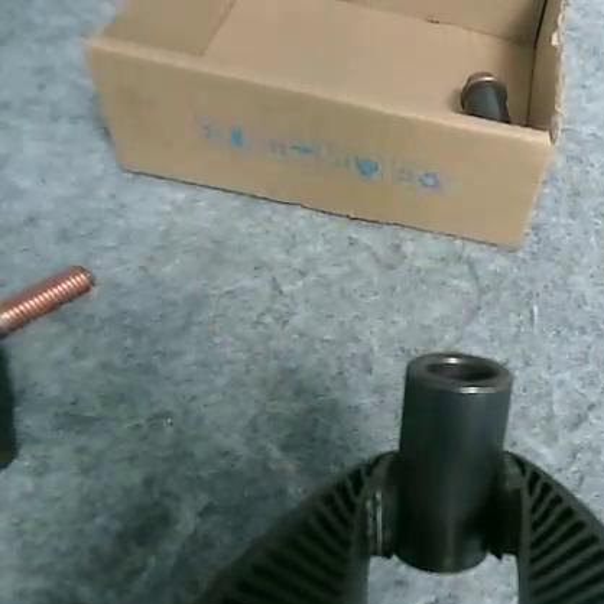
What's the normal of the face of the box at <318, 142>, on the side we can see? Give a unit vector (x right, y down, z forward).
[-0.26, 0.76, -0.59]
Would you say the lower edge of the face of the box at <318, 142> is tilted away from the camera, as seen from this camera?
yep
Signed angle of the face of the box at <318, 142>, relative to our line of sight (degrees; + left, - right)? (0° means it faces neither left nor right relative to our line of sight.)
19
